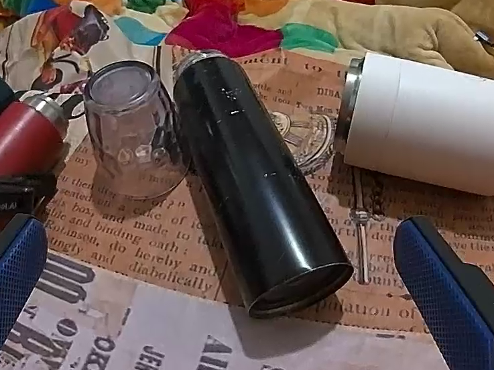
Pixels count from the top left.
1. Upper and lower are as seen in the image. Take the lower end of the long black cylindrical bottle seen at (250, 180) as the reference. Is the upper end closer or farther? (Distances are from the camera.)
farther
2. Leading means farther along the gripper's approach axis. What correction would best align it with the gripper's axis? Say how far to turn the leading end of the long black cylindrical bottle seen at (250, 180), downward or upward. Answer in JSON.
{"turn": "down", "degrees": 26}
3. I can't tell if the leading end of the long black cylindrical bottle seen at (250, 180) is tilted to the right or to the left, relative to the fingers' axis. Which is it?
left
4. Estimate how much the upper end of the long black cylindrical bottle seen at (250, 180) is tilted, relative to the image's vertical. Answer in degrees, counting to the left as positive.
24
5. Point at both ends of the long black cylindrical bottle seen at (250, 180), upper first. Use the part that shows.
(193, 54) and (307, 306)
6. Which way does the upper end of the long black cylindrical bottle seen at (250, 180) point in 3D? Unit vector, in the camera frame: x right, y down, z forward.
x=-0.33, y=-0.75, z=0.57
